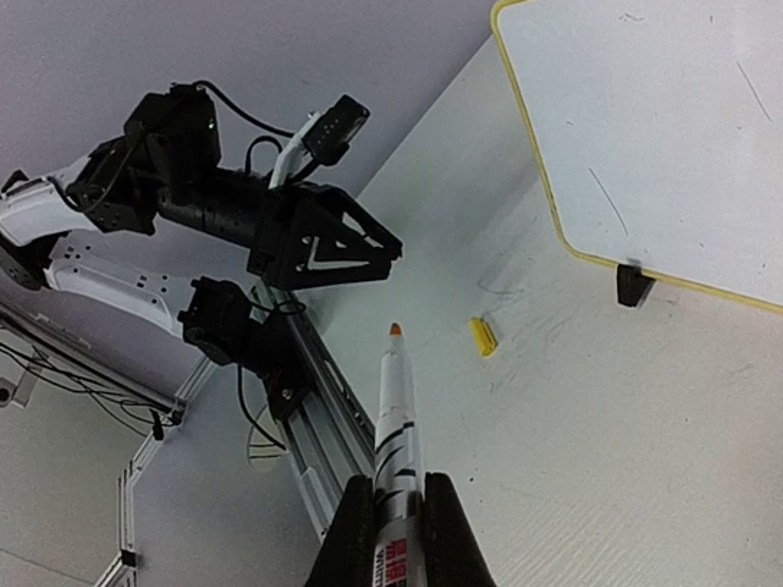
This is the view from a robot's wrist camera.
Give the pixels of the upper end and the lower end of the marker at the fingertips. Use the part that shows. (x=397, y=323) and (x=397, y=586)
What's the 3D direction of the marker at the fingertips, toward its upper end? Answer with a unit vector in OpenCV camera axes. x=0.01, y=-0.57, z=0.82
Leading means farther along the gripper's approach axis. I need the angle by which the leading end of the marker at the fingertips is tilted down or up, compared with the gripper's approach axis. 2° up
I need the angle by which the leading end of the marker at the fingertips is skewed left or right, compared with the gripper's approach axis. 0°
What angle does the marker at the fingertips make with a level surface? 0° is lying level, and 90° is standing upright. 12°
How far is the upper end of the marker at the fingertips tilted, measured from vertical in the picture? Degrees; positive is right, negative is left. 0
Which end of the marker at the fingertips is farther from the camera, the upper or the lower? upper
